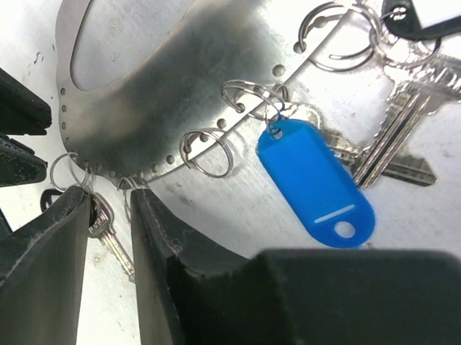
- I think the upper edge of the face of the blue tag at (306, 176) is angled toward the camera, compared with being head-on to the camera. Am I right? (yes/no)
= yes
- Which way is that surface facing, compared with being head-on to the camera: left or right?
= left
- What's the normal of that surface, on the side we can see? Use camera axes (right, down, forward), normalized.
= x=-0.38, y=0.19, z=-0.91
